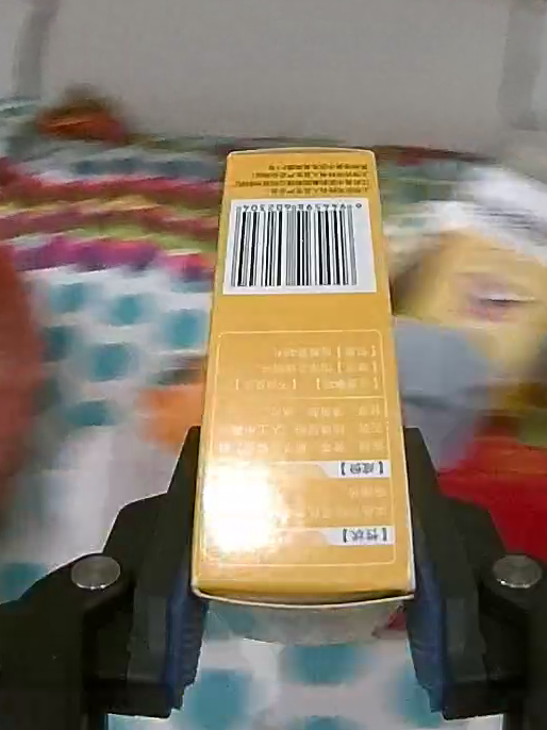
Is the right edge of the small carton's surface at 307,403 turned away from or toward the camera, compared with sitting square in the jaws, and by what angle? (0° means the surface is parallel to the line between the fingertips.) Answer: 1 degree toward
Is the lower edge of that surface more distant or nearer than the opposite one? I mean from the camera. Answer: nearer
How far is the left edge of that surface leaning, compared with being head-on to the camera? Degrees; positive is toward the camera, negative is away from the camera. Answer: -1
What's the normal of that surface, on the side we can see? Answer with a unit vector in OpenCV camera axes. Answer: (-0.06, -0.44, -0.90)
